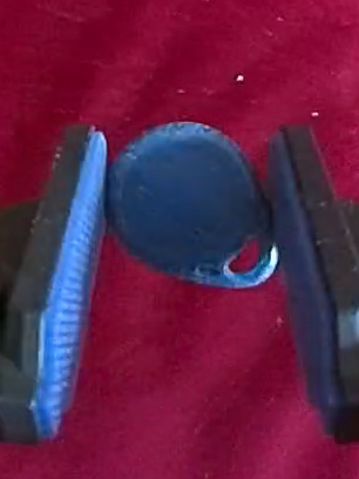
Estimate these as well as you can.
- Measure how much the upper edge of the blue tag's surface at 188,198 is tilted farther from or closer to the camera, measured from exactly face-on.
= 3 deg closer to the camera
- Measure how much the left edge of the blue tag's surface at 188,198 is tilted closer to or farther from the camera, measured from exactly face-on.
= 3 deg closer to the camera
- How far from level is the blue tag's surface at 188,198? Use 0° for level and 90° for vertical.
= 11 deg
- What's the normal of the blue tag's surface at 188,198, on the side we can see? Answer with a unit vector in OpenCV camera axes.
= x=0.04, y=0.11, z=-0.99
